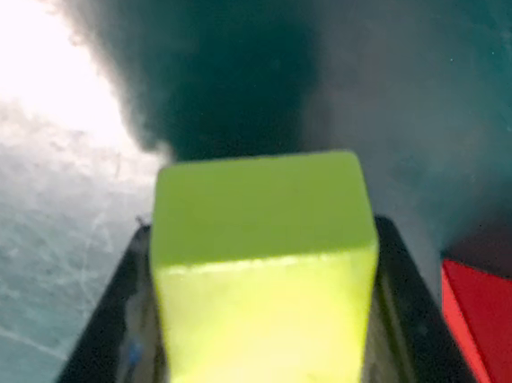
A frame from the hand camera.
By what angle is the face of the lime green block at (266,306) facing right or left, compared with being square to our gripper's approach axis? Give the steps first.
Normal (right, down, forward): (0.09, 0.81, -0.58)
Fingers: (0.01, -0.81, 0.59)
Result: Right by 6 deg
